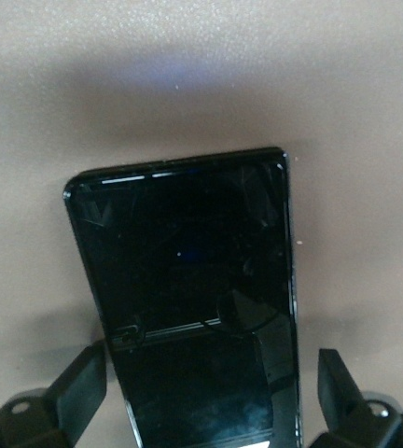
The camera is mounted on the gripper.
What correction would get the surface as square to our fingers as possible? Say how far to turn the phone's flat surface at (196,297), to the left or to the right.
Turn it to the left by 7°
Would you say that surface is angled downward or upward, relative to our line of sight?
Downward
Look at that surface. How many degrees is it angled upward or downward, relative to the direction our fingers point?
Downward by 14°
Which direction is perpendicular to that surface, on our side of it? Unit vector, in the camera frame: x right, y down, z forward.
x=0.03, y=0.35, z=-0.94
